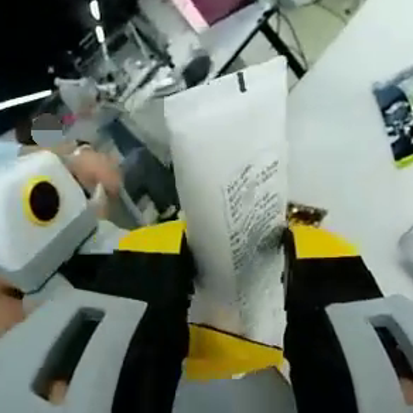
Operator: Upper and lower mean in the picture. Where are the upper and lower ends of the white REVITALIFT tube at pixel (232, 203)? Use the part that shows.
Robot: (229, 58) and (234, 346)
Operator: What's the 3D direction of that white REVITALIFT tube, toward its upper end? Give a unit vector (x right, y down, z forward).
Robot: [-0.05, -0.84, -0.54]
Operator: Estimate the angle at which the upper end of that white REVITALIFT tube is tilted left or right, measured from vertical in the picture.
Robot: Left by 1°
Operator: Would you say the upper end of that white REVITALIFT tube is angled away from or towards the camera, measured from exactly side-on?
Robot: Towards
